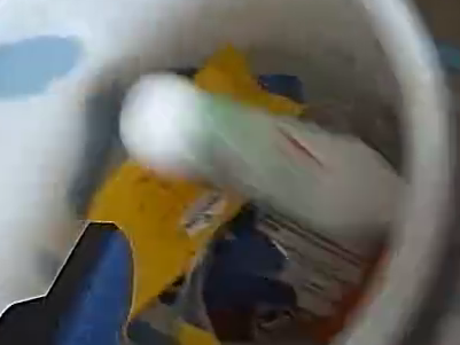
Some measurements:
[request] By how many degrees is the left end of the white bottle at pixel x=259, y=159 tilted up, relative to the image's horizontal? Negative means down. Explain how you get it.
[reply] Ends: left x=123, y=105; right x=395, y=210
Result: 21
